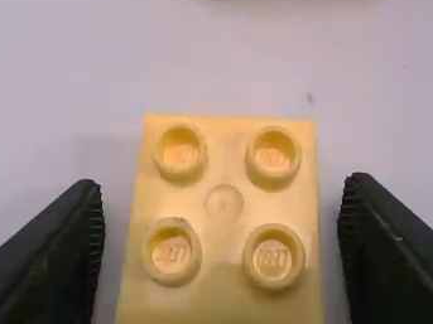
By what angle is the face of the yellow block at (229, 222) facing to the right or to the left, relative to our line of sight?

2 degrees to the left

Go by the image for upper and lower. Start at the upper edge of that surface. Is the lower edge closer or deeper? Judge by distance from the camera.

Closer

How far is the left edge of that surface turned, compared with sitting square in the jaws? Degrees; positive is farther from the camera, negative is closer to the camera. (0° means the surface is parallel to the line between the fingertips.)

2

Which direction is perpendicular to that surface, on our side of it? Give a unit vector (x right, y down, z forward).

(-0.06, -0.25, -0.97)

